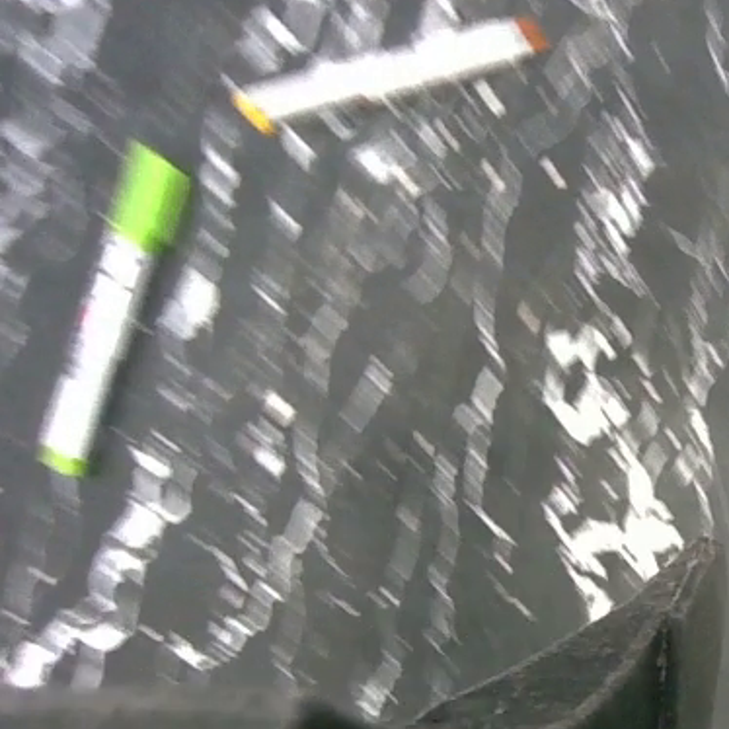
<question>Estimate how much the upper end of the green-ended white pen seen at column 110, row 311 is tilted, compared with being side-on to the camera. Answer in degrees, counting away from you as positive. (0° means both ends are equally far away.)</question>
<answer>-1</answer>
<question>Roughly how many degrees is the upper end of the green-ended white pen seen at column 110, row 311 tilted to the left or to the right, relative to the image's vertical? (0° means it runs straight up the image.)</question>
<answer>right by 20°</answer>
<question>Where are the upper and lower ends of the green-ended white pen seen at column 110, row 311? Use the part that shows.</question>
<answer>column 168, row 154 and column 50, row 472</answer>
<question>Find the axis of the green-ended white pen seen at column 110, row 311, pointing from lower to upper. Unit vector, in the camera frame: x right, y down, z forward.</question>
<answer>[0.31, -0.95, 0.00]</answer>
